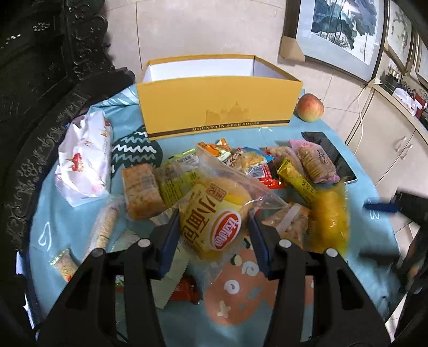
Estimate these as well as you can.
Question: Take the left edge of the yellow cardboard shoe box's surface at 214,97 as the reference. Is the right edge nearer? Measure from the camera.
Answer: Nope

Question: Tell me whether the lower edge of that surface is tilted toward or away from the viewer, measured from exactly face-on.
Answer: Away

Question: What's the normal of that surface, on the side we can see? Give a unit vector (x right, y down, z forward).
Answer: (0.24, 0.78, -0.57)

